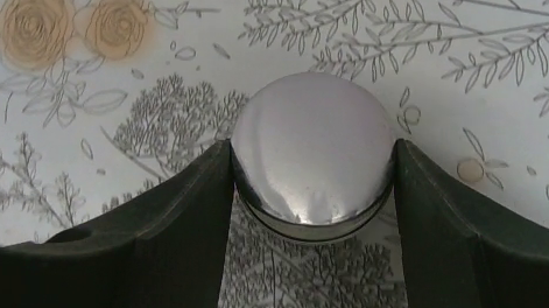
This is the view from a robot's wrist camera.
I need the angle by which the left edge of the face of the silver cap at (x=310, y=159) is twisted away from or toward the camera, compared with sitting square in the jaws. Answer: away by 1 degree
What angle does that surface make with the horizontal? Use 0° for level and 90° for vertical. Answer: 26 degrees
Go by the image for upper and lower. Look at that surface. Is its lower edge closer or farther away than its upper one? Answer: closer
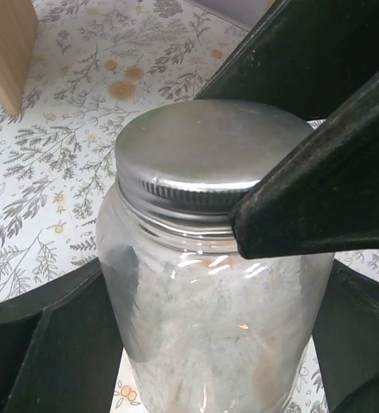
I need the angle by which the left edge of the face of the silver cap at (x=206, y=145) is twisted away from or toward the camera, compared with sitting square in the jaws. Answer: toward by 2 degrees
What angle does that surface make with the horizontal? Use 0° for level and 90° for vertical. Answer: 27 degrees
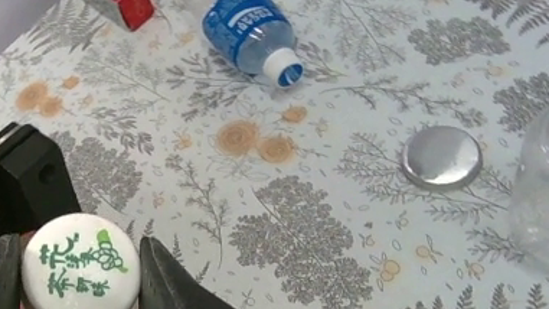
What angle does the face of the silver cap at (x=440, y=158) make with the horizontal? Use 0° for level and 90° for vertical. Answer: 4 degrees
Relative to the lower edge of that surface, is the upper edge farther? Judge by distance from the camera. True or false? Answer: true
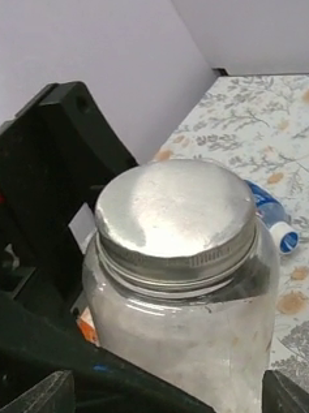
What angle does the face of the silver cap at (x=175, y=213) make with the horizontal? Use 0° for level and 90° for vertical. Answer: 26 degrees
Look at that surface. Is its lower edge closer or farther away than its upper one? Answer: closer
